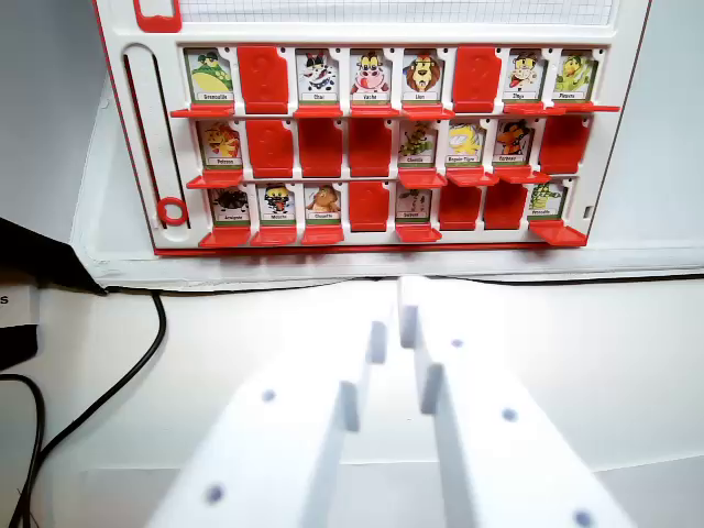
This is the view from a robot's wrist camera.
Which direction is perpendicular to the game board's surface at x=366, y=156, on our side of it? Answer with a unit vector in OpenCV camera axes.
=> [0.06, 0.45, -0.89]
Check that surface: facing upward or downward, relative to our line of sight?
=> downward
